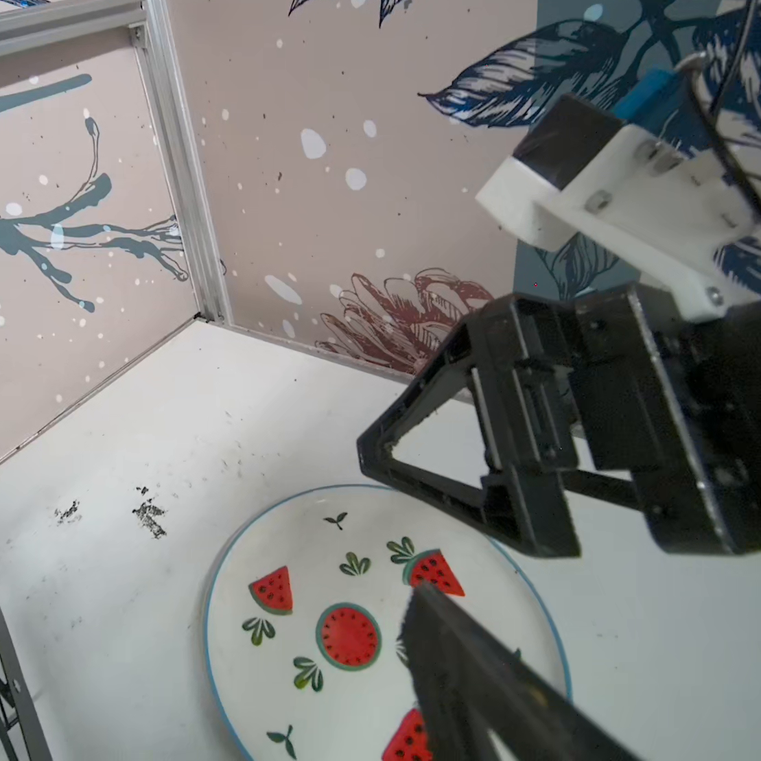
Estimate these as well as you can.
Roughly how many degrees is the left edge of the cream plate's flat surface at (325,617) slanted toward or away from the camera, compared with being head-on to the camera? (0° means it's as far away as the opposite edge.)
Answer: away from the camera by 5 deg
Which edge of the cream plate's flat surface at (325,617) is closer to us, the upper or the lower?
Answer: the lower edge
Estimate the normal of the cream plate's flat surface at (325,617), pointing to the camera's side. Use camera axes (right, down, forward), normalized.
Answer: [-0.05, -0.79, -0.61]
